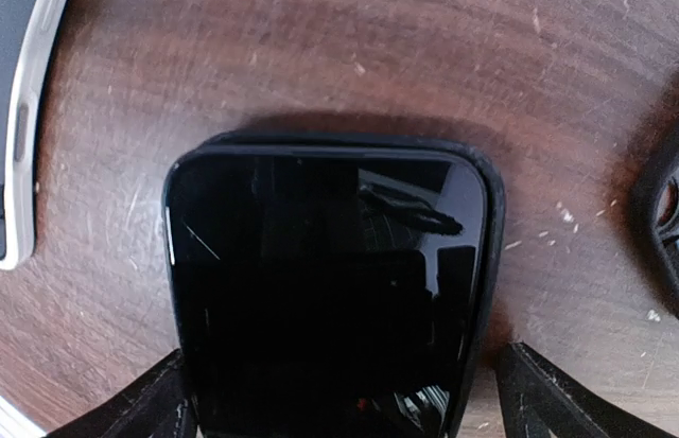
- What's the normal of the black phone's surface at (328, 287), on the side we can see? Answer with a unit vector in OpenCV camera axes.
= x=0.01, y=0.23, z=-0.97
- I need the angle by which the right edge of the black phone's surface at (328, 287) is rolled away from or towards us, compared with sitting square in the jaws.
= 2 degrees away from us.
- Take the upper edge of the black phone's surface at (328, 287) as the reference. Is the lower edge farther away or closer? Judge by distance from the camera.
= Farther away.
